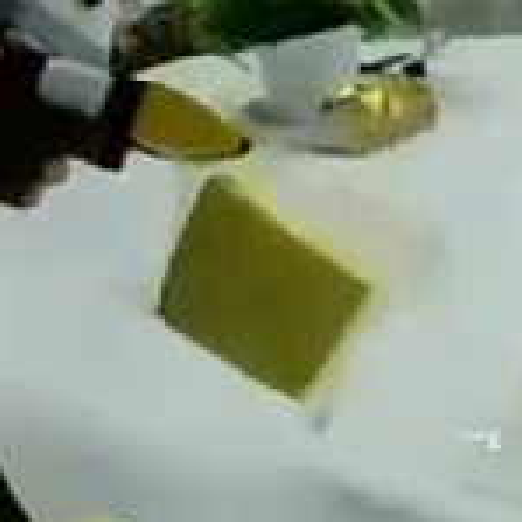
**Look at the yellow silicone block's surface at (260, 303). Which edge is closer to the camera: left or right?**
Right.

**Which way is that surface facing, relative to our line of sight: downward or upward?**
Down.

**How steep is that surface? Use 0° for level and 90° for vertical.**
73 deg.

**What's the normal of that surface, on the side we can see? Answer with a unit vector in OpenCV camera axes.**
[-0.37, 0.18, -0.91]

